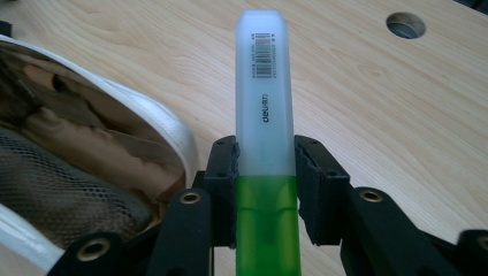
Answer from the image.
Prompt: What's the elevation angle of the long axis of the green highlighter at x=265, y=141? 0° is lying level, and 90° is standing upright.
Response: 11 deg

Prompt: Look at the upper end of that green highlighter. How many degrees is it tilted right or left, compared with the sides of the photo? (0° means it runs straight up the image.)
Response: Left by 3 deg

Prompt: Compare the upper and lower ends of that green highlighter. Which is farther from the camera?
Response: Upper

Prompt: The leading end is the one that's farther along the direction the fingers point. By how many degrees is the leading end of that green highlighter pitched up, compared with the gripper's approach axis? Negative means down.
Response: 57

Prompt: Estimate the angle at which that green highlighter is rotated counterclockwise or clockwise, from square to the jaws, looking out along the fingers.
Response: Counterclockwise by 2 deg

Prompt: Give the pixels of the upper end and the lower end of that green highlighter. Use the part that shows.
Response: x=258, y=9 and x=272, y=275

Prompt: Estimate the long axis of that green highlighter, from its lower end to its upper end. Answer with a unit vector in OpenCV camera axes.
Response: x=-0.03, y=-0.97, z=0.26

